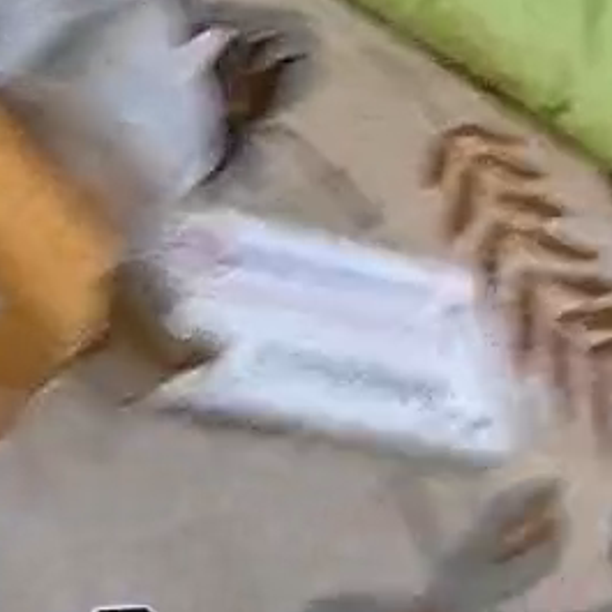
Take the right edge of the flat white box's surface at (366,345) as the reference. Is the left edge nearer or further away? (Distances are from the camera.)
Nearer.

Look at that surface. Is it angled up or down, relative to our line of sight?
Up.

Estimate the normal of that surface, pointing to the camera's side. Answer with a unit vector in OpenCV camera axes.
x=0.62, y=-0.51, z=-0.59

